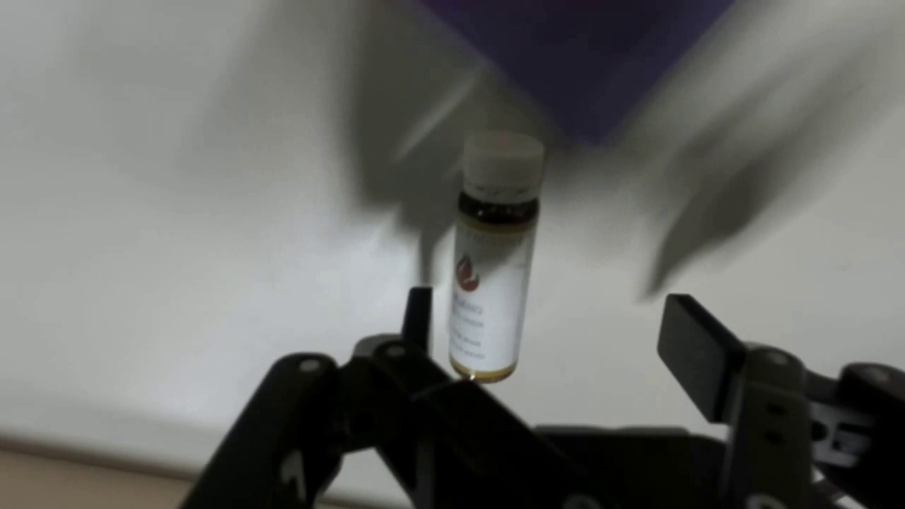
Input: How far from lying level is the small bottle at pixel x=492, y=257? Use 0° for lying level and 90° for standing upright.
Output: 5 degrees
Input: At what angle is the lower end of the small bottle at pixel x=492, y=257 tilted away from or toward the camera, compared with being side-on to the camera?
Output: 26 degrees away
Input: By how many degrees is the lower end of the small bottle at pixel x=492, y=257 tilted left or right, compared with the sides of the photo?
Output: 10 degrees left
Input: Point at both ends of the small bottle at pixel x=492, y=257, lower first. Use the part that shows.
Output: x=471, y=381 and x=514, y=133
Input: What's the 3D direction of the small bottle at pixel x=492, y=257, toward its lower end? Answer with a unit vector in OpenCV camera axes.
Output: (-0.12, 0.90, 0.41)
